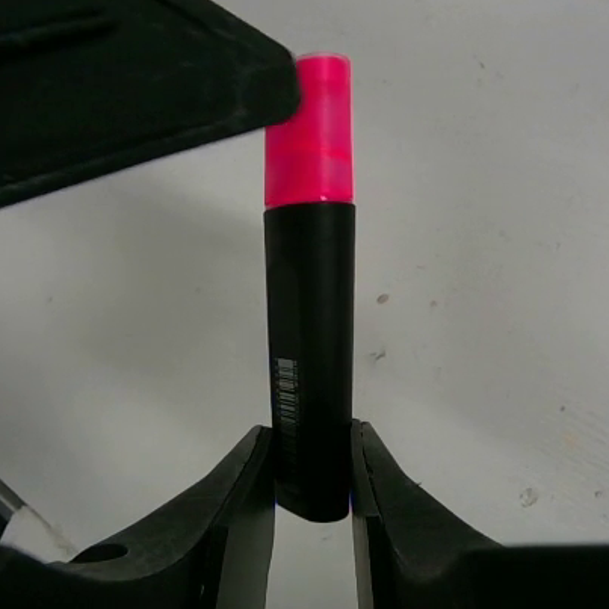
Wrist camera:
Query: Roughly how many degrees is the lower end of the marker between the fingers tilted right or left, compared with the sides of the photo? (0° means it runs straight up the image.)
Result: left by 1°
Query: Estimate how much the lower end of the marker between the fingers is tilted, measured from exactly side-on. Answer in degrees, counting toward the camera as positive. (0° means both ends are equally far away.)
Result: -1
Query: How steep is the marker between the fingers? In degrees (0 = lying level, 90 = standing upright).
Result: 11°
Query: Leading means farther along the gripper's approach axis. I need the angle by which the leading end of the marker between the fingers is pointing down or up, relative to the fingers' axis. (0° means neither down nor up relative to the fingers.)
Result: up by 47°
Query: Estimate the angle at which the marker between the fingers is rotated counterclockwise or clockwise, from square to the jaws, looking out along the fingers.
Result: clockwise by 2°
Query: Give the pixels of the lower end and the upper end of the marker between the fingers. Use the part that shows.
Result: <309, 522> and <313, 54>
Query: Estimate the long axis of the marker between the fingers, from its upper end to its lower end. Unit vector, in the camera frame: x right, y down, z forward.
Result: (-0.01, 1.00, 0.03)
